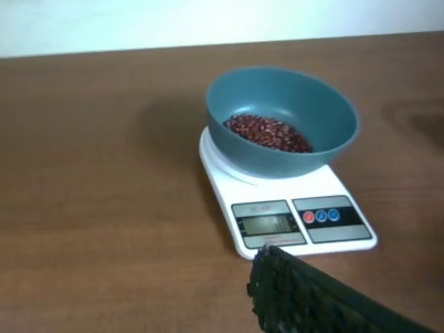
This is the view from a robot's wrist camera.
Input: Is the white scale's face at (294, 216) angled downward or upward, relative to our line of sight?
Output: Upward
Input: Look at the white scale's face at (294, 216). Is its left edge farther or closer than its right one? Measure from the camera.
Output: Closer
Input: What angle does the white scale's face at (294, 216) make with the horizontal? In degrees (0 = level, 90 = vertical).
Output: 7 deg
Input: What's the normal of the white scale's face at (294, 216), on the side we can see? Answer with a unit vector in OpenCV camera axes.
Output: (0.24, -0.59, -0.77)
